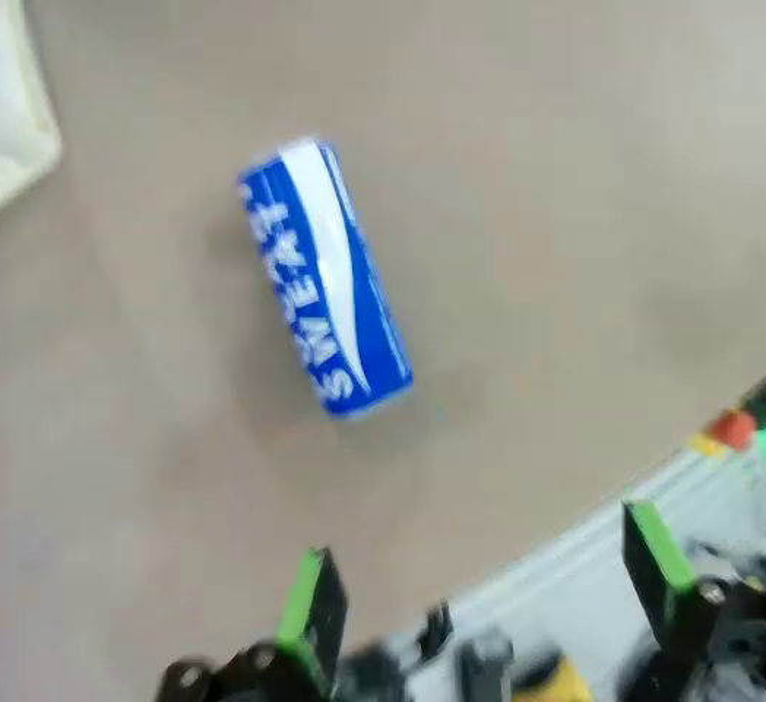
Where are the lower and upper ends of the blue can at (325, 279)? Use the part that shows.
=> (372, 409) and (280, 147)
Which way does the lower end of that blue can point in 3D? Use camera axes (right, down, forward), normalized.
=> (0.33, 0.92, 0.19)
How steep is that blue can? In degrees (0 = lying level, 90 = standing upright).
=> 1 degree
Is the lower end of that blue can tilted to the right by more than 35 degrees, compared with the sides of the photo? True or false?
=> false
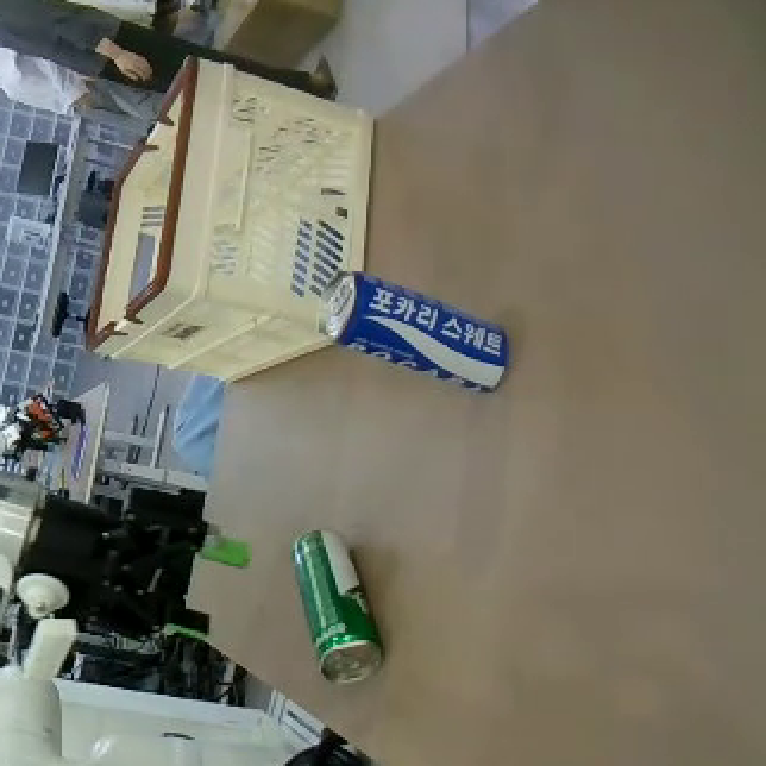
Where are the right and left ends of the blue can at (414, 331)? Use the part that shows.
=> (506, 364) and (322, 300)
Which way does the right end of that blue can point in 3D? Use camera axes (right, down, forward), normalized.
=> (0.87, 0.26, 0.42)
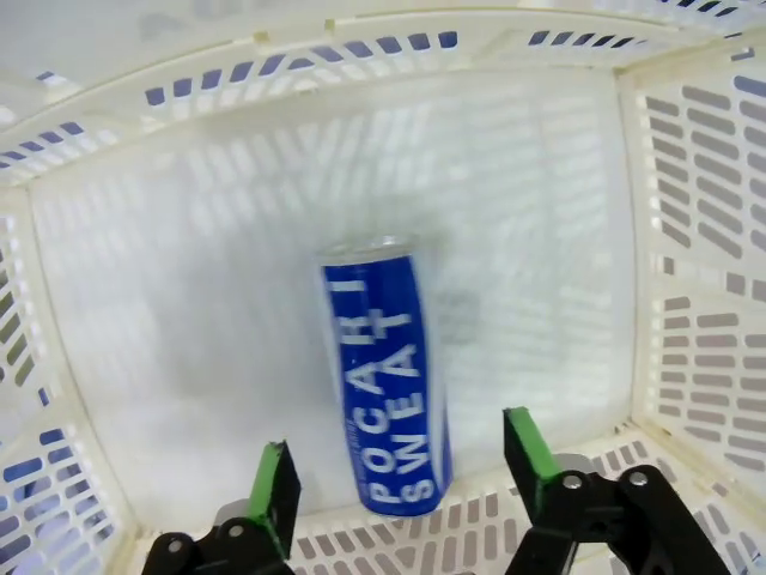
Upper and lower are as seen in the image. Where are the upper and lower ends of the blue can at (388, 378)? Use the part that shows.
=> (368, 240) and (408, 516)
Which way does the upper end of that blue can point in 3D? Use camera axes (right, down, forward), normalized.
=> (-0.14, -0.97, -0.21)
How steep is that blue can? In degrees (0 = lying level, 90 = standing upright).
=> 1 degree
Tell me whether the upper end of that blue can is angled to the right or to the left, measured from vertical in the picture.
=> to the left
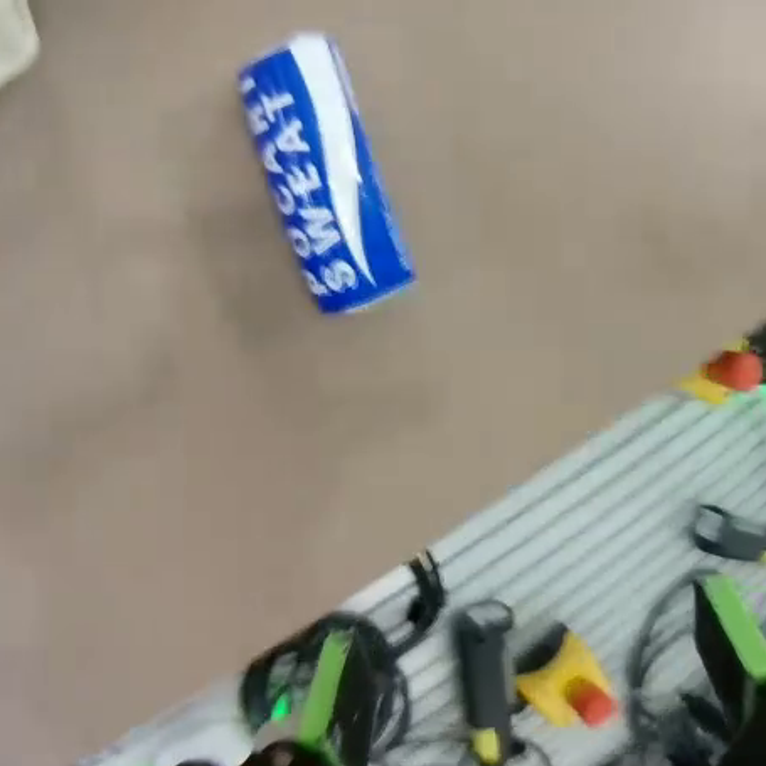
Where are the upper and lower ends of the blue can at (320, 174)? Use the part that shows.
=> (278, 41) and (366, 306)
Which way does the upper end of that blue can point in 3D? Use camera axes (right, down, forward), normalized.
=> (-0.34, -0.90, -0.26)
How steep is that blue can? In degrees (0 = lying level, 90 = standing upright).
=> 2 degrees
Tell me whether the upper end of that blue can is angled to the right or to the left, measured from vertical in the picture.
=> to the left
